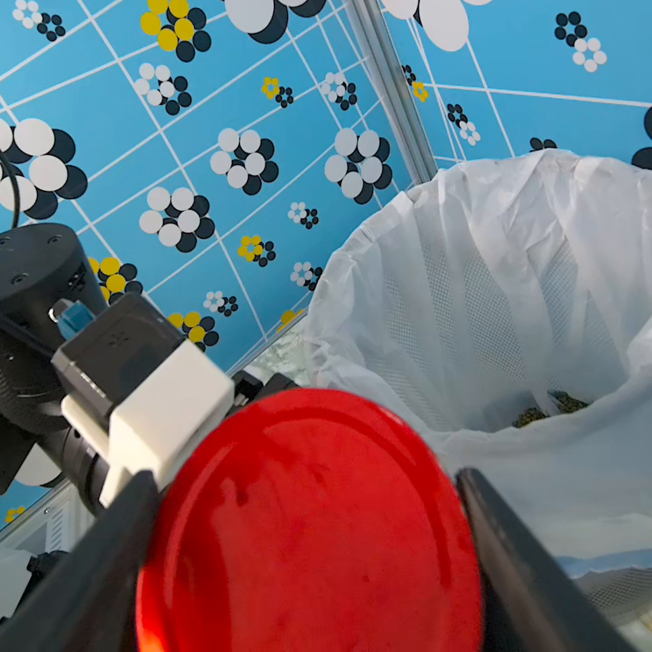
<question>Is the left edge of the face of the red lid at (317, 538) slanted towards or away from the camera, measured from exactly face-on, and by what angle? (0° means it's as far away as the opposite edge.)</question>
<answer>away by 2°</answer>
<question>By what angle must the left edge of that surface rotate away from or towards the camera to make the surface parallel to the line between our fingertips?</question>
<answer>turn it towards the camera by 5°</answer>
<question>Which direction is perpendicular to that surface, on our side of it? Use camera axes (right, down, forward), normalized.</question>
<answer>[-0.01, -0.25, -0.97]</answer>
